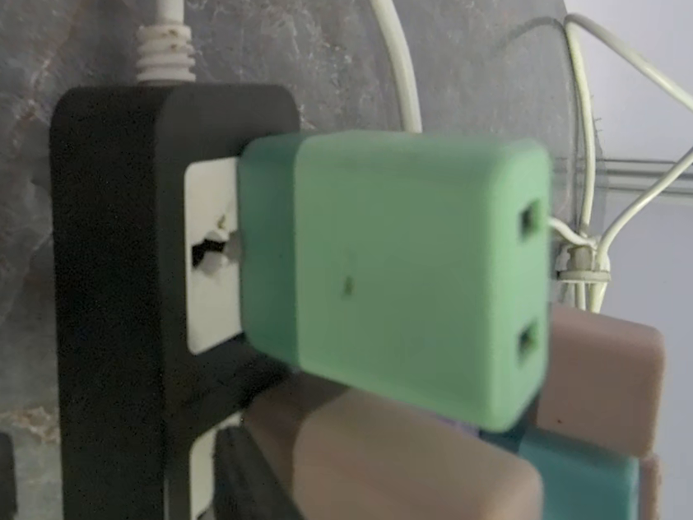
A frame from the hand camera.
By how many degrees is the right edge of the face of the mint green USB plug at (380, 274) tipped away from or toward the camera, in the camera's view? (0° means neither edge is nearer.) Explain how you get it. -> Normal (right, down, forward): [-0.39, 0.24, -0.89]
Result: 21° toward
